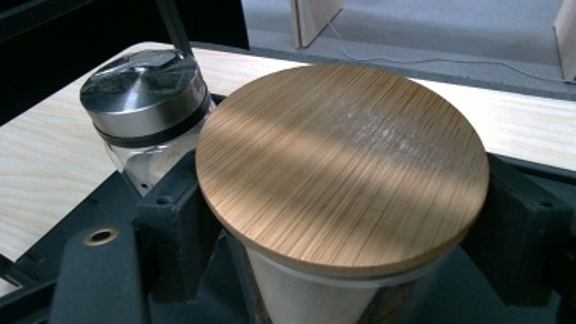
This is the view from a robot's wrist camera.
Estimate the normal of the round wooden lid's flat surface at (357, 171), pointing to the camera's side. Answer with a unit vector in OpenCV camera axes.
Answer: (-0.04, -0.65, -0.76)
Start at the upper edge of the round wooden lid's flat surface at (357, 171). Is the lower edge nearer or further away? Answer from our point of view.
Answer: nearer
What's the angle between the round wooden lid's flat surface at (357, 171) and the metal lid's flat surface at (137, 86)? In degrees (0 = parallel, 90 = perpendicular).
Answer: 3 degrees
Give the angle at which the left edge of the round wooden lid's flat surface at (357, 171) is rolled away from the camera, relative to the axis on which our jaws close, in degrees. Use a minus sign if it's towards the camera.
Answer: 1
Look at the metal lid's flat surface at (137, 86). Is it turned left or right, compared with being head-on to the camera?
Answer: left
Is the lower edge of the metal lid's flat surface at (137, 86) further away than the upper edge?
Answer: nope
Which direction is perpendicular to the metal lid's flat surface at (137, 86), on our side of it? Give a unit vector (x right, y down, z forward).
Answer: (-0.09, -0.63, -0.77)
